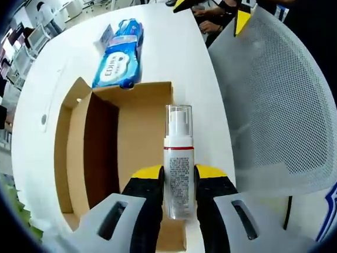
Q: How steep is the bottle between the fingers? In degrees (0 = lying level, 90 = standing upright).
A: 4 deg
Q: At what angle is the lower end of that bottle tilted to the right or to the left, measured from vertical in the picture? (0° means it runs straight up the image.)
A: 0 deg
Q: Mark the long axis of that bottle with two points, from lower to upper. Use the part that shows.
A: column 178, row 219 and column 179, row 105
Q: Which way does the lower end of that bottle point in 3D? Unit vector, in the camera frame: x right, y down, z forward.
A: (-0.02, 0.98, -0.18)
